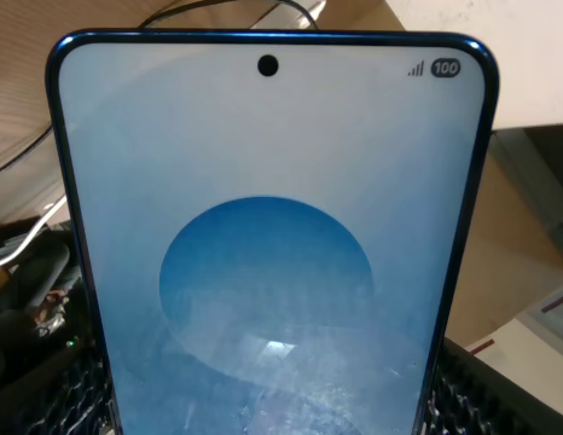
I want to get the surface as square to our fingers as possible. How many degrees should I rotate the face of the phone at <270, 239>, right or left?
Turn it 1° right.
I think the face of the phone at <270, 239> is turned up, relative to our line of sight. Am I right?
Nope.
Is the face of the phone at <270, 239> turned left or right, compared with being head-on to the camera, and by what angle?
2° left.
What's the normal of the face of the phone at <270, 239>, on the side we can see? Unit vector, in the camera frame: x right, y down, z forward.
x=0.00, y=0.34, z=-0.94
